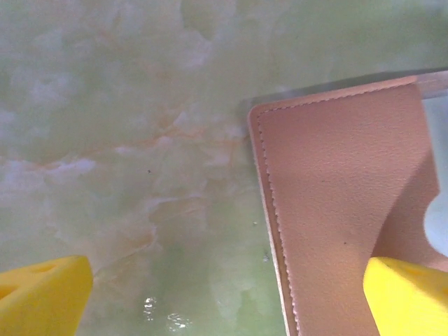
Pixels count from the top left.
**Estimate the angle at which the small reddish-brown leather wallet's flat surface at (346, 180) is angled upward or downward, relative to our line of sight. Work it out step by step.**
Normal (right, down, forward): (-0.05, -0.07, -1.00)
Result: 2° up

